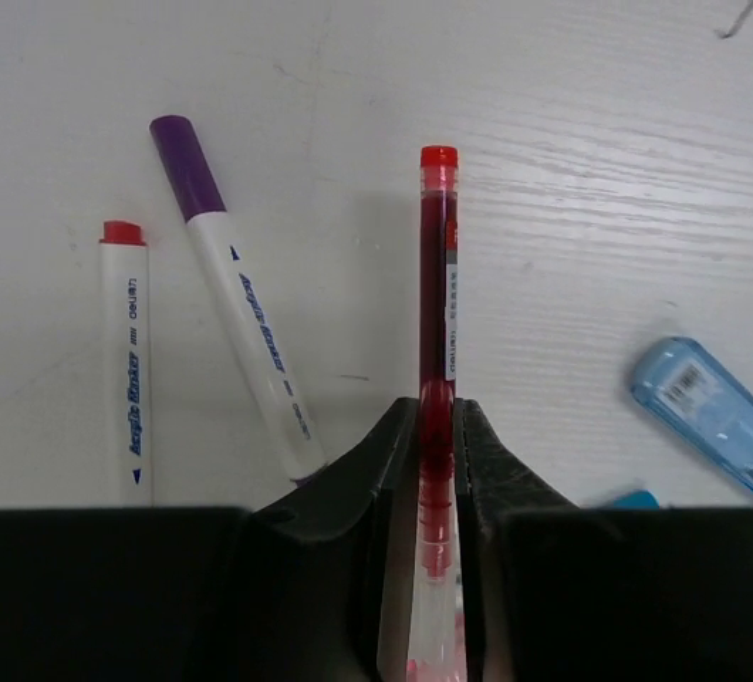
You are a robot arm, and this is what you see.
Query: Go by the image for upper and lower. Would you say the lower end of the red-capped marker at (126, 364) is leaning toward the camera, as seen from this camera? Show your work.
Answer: Ends: lower (129, 507); upper (125, 221)
Axis, upper to lower (right, down, forward): (-0.04, 0.99, 0.11)
Result: No.
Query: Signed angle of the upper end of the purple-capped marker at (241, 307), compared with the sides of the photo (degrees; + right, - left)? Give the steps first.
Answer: Ends: upper (165, 115); lower (309, 477)
Result: -22
